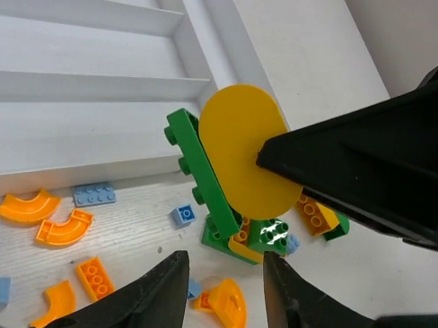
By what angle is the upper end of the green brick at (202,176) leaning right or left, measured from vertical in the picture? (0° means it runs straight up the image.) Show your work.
Ends: upper (173,112); lower (230,236)
Result: 25° left
